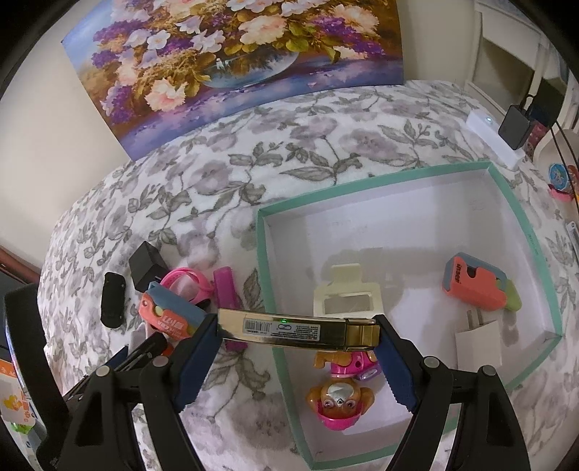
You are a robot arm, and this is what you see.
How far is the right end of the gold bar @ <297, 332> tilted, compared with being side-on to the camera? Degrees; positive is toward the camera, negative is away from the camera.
3
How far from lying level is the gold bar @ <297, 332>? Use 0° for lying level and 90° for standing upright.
7°
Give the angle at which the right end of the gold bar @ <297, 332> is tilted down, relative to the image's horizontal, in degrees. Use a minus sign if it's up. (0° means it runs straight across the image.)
6
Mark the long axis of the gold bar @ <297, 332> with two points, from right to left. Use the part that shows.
<379, 337> and <216, 321>
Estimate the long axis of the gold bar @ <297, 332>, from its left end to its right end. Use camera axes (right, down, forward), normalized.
x=0.99, y=0.06, z=-0.13
